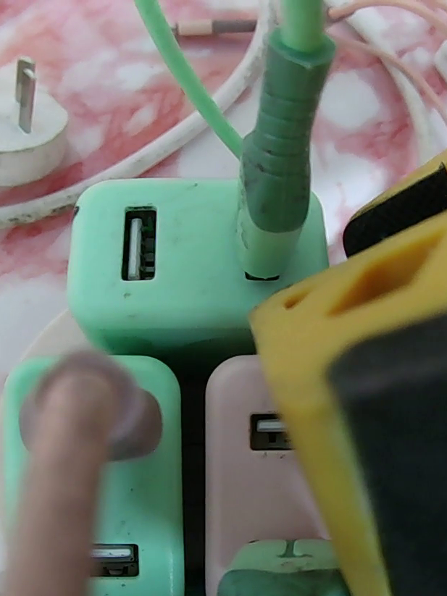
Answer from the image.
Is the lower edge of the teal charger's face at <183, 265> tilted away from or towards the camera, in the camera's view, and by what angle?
towards by 22°
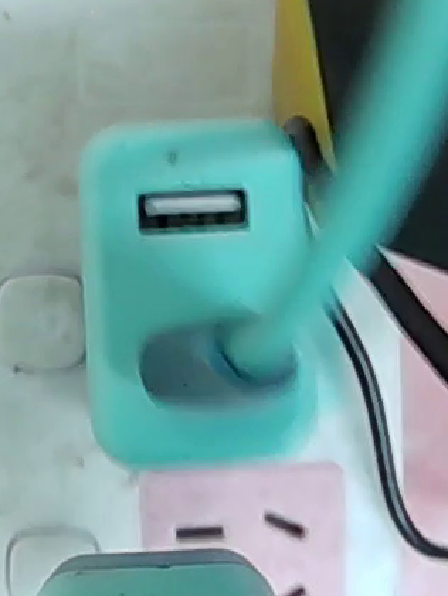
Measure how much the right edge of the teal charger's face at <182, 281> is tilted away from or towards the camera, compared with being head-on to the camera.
towards by 7°
